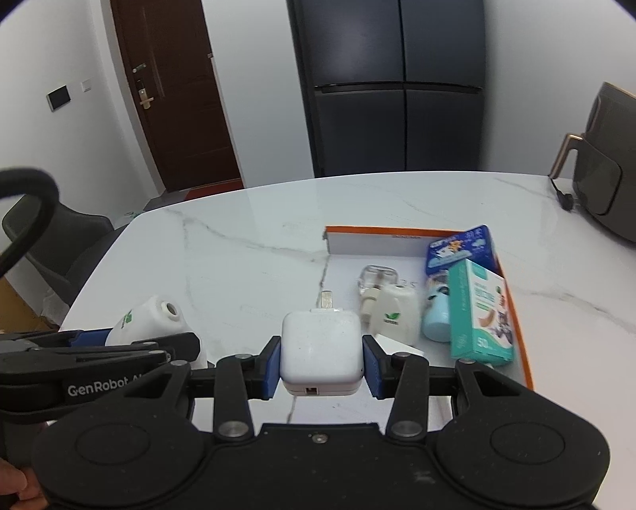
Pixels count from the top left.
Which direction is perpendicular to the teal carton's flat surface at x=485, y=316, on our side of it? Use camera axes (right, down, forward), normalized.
x=0.36, y=-0.47, z=-0.81
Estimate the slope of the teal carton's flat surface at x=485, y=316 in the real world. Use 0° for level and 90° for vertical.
34 degrees.
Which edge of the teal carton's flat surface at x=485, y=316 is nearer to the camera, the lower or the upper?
Lower.
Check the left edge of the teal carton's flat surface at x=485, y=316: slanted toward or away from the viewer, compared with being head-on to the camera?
Toward.
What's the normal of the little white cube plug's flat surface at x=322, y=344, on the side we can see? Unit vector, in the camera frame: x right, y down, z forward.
x=-0.01, y=-0.72, z=-0.69
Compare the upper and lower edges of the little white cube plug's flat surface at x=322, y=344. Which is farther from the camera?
Upper.
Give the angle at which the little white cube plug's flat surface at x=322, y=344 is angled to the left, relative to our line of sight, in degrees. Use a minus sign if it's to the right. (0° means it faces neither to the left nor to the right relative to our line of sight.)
0
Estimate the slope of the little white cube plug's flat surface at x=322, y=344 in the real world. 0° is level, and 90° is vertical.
7 degrees.
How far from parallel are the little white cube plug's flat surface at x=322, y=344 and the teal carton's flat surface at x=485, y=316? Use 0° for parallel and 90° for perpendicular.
27 degrees.
